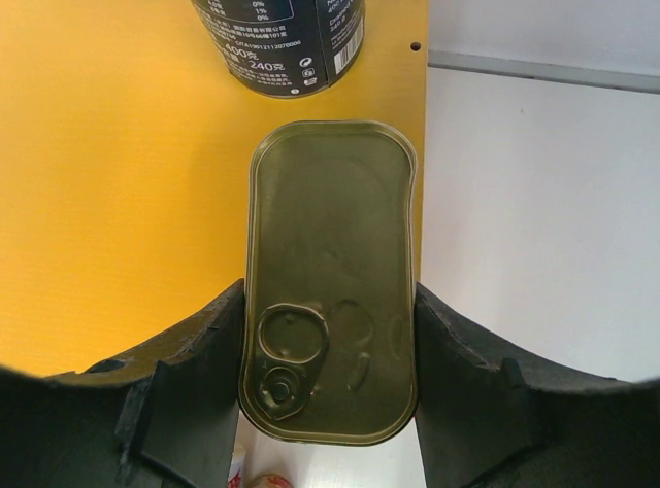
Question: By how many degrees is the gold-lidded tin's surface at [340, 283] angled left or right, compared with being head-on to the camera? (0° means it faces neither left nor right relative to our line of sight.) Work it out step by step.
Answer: Normal (right, down, forward): x=-0.09, y=-0.16, z=-0.98
Result: 3° left

